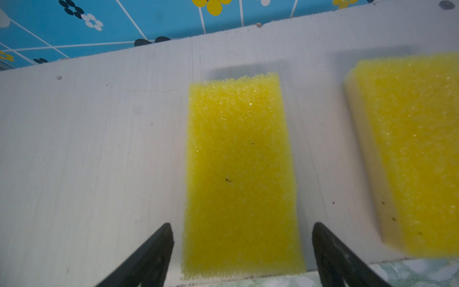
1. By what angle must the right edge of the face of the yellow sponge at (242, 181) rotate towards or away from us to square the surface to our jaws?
turn it 6° away from us
